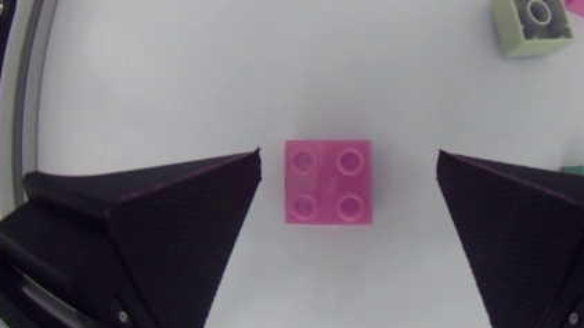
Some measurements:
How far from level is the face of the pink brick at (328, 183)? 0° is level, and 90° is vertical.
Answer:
3°
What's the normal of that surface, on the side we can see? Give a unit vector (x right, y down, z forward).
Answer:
[-0.18, -0.04, -0.98]
